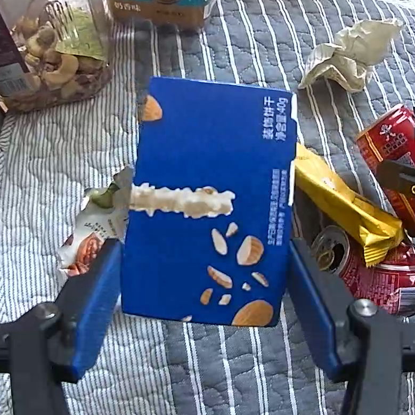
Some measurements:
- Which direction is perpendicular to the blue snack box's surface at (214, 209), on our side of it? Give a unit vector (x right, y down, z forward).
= (0.00, -0.04, -1.00)
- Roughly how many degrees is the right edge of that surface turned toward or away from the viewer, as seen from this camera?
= 1° away from the viewer
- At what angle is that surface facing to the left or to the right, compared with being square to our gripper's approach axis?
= 2° to the left
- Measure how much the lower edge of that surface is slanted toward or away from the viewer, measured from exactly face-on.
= 2° toward the viewer
